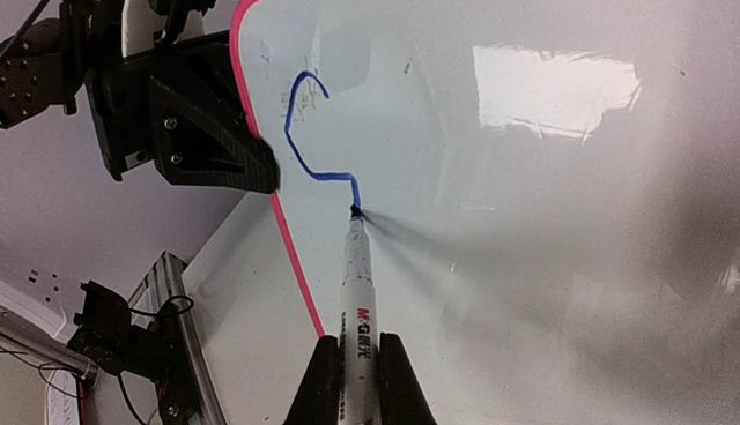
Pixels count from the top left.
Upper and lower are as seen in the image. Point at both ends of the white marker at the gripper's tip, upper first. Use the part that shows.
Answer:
(357,206) and (360,424)
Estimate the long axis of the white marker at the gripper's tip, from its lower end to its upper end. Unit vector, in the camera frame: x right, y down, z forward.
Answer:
(-0.04, -0.55, 0.83)
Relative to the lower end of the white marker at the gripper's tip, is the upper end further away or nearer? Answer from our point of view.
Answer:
Further away
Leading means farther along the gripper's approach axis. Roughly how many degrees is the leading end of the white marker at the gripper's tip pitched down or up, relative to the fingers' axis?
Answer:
2° down
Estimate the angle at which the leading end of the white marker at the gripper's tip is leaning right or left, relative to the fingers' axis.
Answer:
1° left
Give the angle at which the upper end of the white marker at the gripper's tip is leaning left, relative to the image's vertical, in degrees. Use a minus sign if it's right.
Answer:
1
